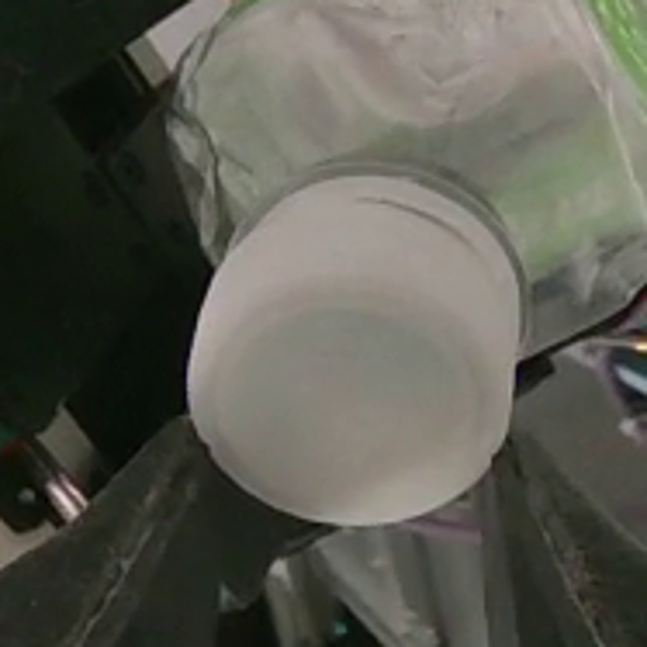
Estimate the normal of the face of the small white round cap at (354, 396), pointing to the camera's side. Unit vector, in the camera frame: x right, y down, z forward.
[-0.11, 0.38, -0.92]

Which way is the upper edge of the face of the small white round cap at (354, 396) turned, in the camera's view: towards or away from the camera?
towards

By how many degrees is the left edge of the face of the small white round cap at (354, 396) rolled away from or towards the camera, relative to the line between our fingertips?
4° away

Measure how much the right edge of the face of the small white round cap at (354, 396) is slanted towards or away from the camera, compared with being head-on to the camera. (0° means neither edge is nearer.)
5° towards

